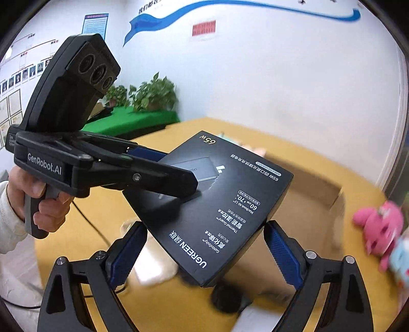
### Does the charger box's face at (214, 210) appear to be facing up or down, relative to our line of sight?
up

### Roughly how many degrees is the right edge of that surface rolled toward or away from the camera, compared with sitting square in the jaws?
toward the camera by 7 deg

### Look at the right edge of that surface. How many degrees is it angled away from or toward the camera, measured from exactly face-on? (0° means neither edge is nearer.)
toward the camera by 3 deg

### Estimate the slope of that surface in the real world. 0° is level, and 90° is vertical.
21 deg

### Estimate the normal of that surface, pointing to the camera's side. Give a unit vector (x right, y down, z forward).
(-0.11, -0.61, -0.79)

